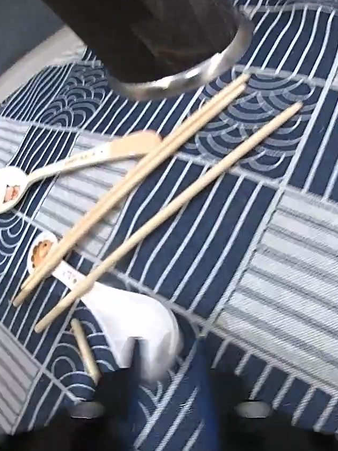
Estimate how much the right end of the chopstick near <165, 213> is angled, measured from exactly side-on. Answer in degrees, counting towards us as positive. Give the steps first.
Ends: right <301, 102>; left <34, 330>
Axis, left to right (right, down, forward): [0.76, -0.65, -0.05]
Result: 2
